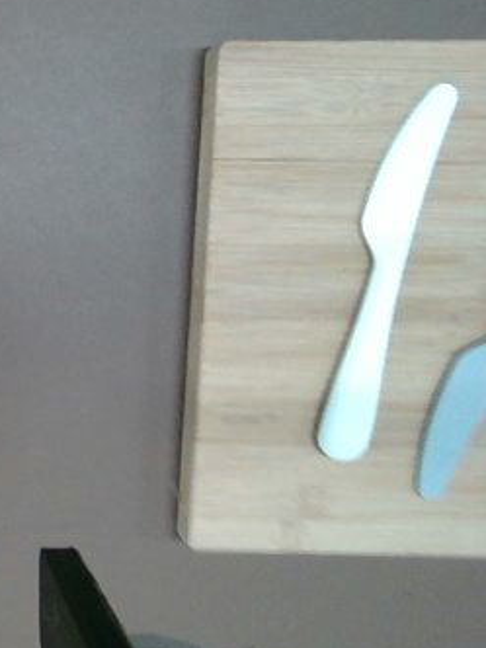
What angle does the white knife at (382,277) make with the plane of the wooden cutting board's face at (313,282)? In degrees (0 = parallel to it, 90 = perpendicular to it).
2 degrees
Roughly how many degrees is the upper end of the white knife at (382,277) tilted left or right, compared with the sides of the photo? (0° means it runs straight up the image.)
13 degrees right
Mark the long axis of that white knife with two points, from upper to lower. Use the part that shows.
(428,83) and (338,460)
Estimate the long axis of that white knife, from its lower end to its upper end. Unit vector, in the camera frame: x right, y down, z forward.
(0.20, -0.98, -0.06)
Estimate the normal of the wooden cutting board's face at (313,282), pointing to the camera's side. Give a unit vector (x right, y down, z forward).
(0.41, 0.17, -0.90)
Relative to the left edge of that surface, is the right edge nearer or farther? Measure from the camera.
farther
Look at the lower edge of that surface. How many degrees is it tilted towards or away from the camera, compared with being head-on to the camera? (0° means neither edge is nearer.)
8 degrees away
